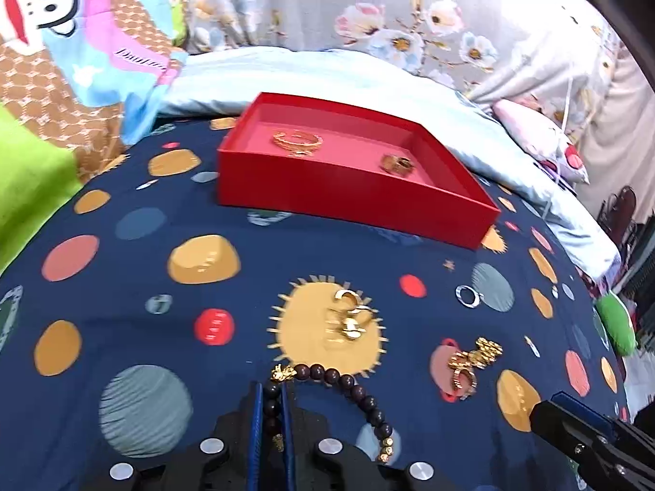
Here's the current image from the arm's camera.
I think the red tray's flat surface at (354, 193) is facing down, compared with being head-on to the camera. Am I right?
yep
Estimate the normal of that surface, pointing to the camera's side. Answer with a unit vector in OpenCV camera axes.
x=0.03, y=0.65, z=-0.76
